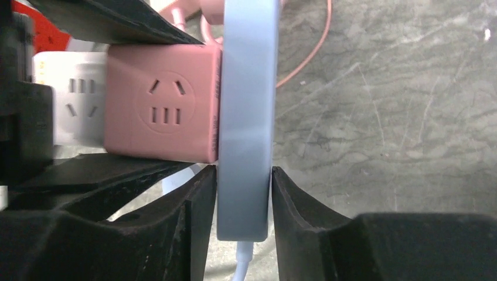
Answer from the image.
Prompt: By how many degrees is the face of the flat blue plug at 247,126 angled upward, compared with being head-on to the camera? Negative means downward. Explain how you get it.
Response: Normal (right, down, forward): (-0.05, 0.09, -0.99)
Result: -2

